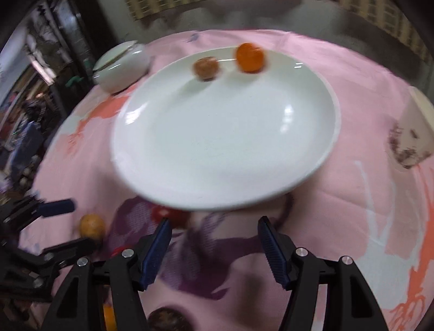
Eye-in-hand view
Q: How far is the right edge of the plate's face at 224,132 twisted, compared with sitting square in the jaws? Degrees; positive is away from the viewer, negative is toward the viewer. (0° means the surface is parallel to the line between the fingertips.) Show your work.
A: Normal (right, down, forward): (-0.21, -0.47, -0.86)
Line between the fingertips: (1.00, 0.00, 0.01)
Result: -13
